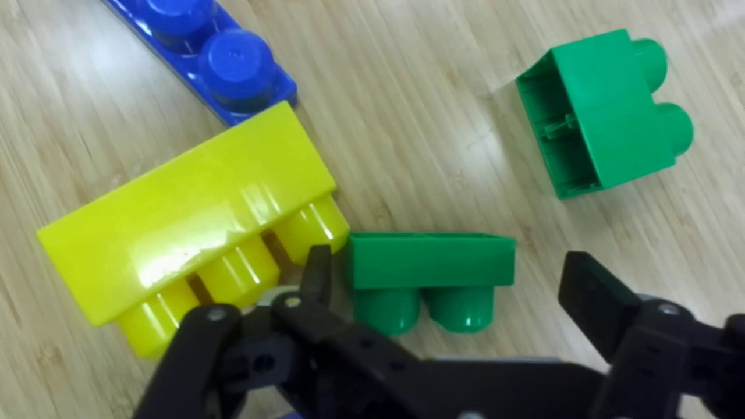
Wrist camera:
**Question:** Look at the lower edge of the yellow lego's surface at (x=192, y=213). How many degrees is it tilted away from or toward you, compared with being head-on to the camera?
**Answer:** 3 degrees toward

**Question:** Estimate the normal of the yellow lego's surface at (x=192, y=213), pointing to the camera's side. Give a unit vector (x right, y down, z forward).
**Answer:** [0.20, -0.06, -0.98]

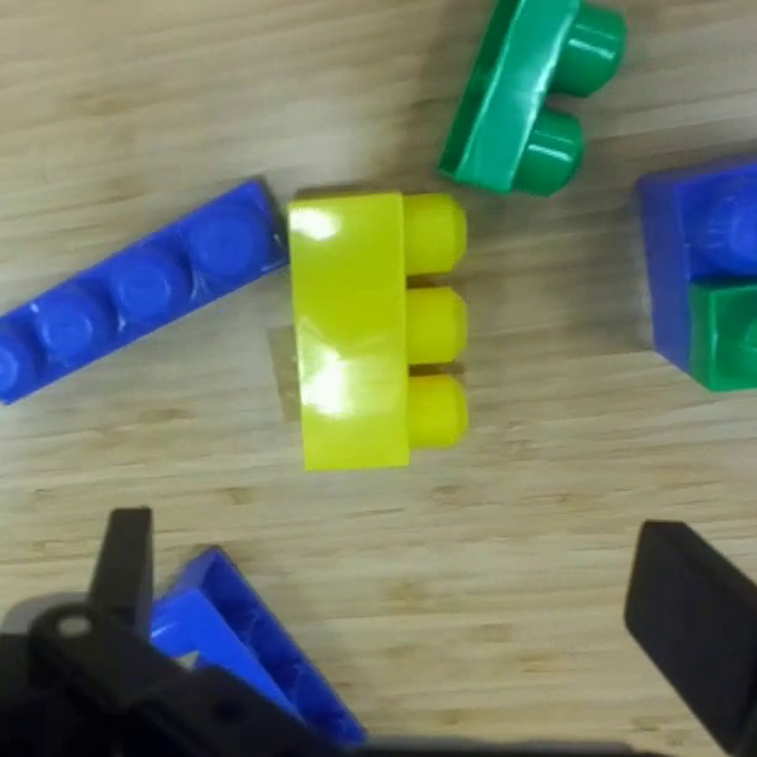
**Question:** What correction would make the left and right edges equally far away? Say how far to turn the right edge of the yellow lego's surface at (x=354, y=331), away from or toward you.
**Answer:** turn it 1 degree toward me

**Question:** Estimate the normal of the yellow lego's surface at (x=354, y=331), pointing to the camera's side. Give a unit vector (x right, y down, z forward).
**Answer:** [0.04, 0.26, -0.96]

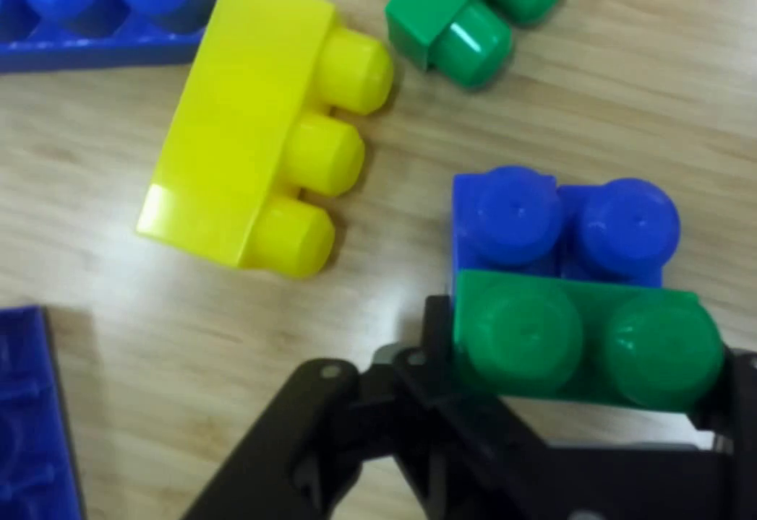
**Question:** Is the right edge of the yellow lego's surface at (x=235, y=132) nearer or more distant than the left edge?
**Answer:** nearer

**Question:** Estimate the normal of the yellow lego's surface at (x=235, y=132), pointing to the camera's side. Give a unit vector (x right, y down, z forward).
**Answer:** [-0.12, -0.03, -0.99]

